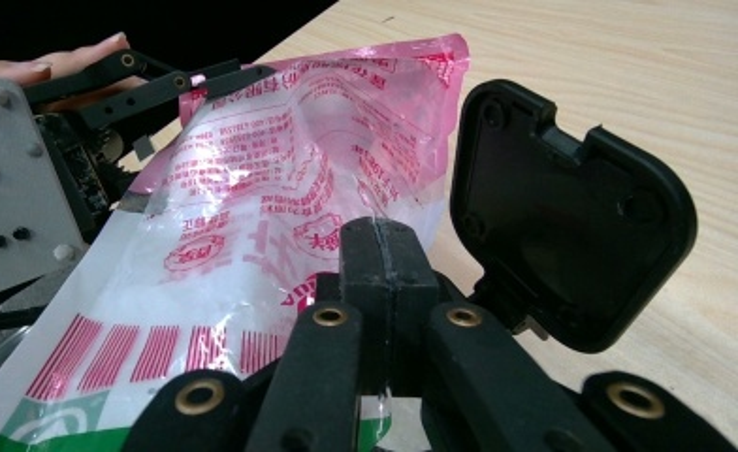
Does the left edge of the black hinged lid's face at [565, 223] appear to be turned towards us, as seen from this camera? no
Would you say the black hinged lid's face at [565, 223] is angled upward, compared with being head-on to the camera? no
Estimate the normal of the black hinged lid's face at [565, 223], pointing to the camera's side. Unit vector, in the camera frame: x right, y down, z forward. (-0.88, 0.39, -0.28)
